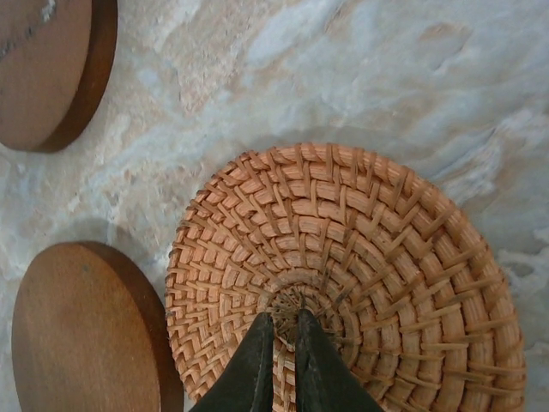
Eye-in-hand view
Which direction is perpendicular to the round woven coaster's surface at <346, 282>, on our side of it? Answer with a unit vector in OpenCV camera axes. (-0.52, 0.03, -0.86)
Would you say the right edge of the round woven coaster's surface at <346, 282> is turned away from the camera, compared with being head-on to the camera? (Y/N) N
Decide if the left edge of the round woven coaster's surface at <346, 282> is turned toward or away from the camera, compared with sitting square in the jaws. Away.
